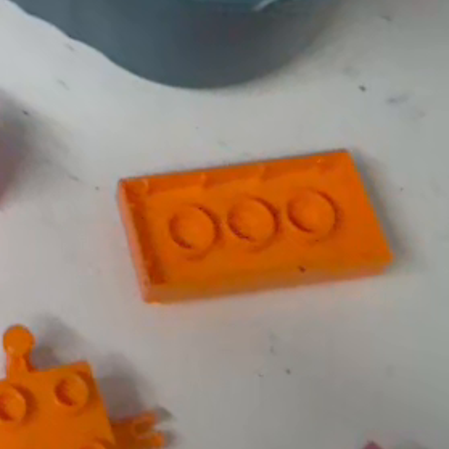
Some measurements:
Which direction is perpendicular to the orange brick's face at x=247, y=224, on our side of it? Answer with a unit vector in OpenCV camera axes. [0.18, -0.37, -0.91]
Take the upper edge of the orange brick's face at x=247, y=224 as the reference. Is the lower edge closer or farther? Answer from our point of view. closer
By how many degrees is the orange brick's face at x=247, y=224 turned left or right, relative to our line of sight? right by 12 degrees
